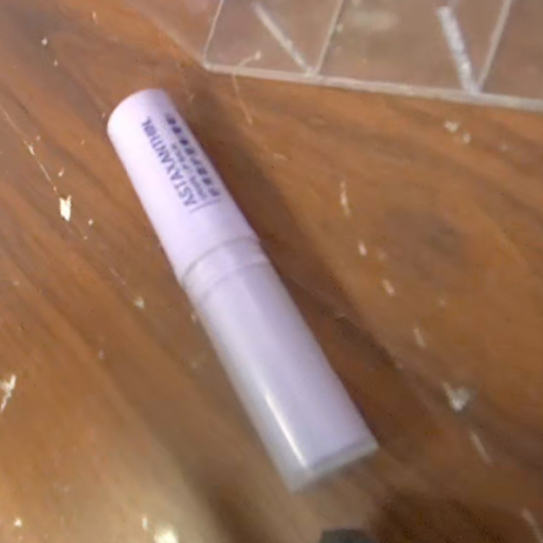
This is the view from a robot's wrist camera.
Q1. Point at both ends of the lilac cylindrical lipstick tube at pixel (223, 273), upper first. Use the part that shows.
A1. (128, 97) and (333, 473)

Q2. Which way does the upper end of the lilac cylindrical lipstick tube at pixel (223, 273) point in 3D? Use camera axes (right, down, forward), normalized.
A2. x=-0.48, y=-0.81, z=0.33

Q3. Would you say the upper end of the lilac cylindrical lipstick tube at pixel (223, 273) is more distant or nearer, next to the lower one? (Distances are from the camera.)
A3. More distant.

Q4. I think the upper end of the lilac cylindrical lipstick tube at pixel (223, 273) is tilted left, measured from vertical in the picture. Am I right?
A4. Yes.

